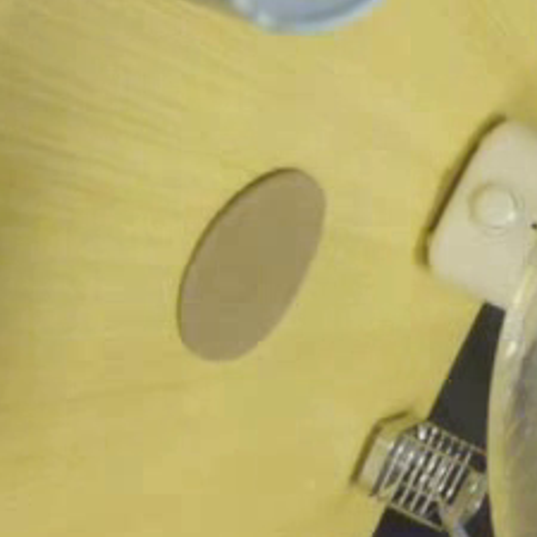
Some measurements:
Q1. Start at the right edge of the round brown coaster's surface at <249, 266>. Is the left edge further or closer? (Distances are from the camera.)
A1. Closer

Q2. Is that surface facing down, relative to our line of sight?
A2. Yes

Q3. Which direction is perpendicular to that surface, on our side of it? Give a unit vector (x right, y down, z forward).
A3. x=0.75, y=0.44, z=-0.50

